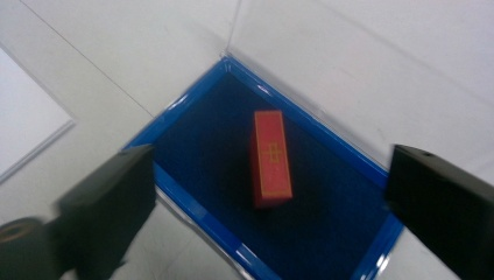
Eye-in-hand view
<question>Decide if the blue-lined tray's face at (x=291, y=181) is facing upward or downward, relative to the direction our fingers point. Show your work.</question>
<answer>Normal (right, down, forward): [0.05, -0.36, -0.93]
Fingers: [-0.01, -0.31, 0.95]
Result: up</answer>
